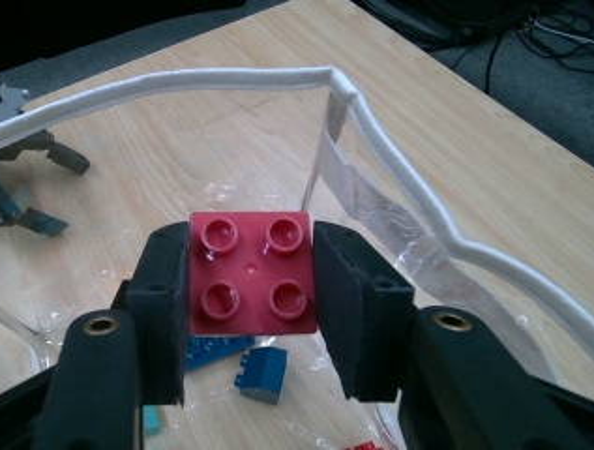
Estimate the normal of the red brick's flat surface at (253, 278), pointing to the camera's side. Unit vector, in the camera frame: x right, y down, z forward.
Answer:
(0.18, -0.27, -0.94)
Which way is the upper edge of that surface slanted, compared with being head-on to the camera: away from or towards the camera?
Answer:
Away.
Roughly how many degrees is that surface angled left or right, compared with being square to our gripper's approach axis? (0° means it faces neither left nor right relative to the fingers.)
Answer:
Left by 1 deg.
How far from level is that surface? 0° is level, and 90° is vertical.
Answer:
16 deg.
